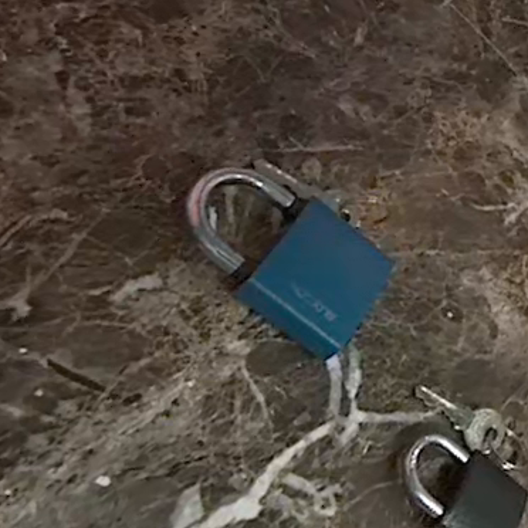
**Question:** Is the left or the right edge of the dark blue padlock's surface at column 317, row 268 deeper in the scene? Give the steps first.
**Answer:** Normal (right, down, forward): [0.45, -0.36, -0.82]
Result: the right edge

